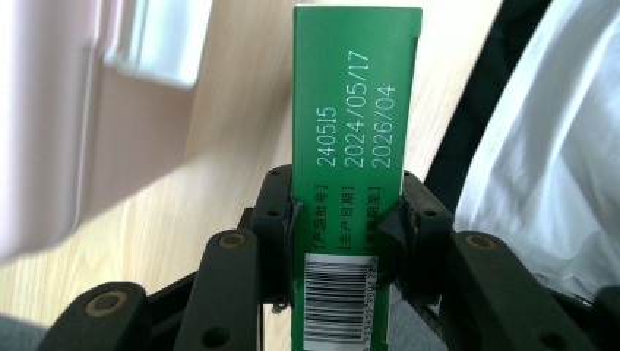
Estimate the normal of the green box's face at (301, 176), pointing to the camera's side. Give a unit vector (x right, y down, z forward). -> [-0.05, 0.23, -0.97]
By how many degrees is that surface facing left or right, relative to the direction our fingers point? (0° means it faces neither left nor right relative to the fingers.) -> 3° left
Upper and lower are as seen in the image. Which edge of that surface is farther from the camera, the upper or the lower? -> The lower edge
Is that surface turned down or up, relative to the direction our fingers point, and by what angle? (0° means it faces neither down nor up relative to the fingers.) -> 4° up
